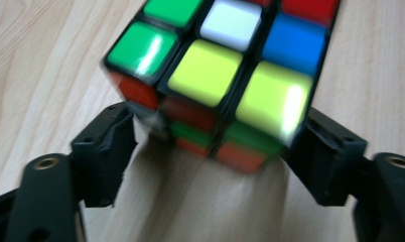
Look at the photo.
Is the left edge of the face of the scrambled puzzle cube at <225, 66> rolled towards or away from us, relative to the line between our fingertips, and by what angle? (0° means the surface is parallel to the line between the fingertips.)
away from us by 1°
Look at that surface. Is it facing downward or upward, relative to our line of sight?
upward
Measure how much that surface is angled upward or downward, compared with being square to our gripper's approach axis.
upward by 33°
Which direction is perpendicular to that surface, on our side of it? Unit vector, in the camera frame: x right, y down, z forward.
(0.03, -0.27, -0.96)
